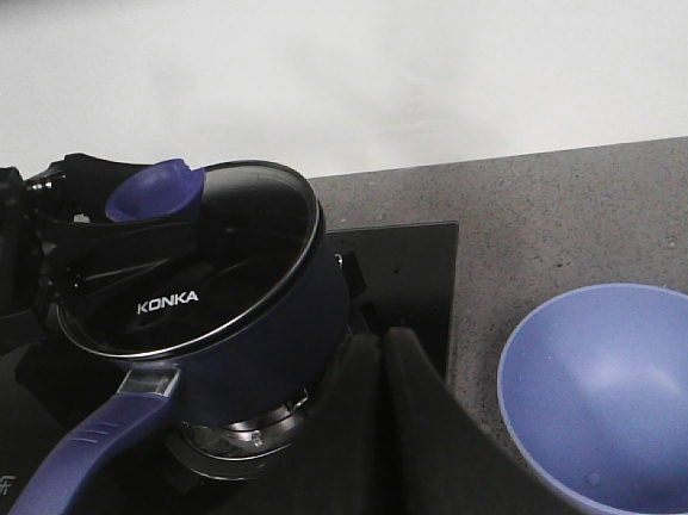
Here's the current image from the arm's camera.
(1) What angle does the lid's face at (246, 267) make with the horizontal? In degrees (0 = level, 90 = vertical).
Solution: 4 degrees
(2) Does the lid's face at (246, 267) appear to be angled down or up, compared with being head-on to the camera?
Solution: Up
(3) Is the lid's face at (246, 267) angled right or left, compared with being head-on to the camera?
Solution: Left
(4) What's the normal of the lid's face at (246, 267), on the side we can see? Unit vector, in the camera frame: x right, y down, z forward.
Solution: [-0.22, -0.71, -0.67]
